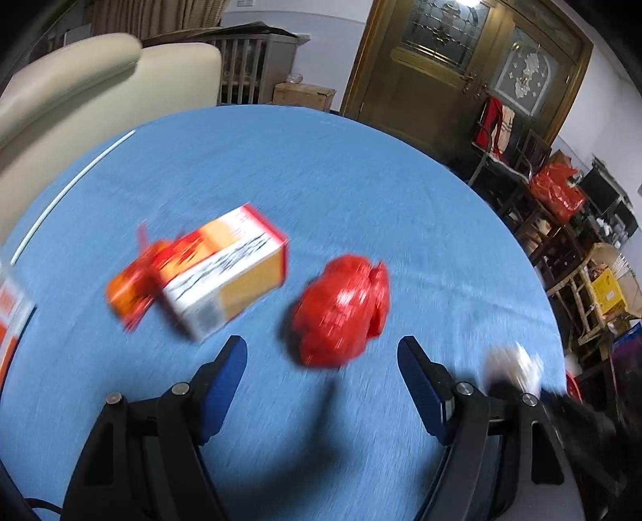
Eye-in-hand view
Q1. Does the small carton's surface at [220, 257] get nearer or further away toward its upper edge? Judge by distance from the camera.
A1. further away

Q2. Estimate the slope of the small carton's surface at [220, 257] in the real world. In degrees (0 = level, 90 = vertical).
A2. 4 deg

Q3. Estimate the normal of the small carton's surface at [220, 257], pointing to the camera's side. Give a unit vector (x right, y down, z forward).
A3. x=0.26, y=-0.58, z=-0.78

